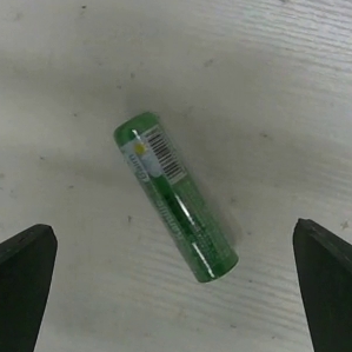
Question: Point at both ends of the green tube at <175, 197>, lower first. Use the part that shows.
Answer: <222, 275> and <129, 120>

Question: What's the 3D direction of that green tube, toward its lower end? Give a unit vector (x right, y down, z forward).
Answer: [0.51, 0.85, 0.10]

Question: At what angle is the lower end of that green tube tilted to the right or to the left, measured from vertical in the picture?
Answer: To the right by 31 deg

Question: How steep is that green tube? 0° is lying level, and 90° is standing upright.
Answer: 1 deg

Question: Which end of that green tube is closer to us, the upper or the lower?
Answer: The upper end

